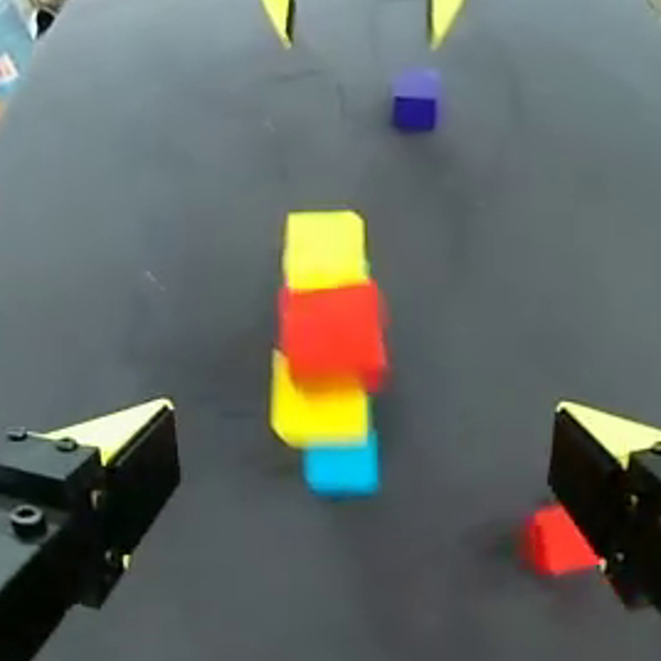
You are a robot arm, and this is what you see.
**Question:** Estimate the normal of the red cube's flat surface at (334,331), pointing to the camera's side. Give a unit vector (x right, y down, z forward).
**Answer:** x=-0.09, y=-0.38, z=-0.92

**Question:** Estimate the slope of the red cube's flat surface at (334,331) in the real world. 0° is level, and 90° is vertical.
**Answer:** 1 degree

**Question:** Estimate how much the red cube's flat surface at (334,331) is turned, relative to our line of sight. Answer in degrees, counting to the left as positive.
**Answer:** 5

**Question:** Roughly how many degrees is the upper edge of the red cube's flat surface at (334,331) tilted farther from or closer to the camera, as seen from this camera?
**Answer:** Farther by 22 degrees

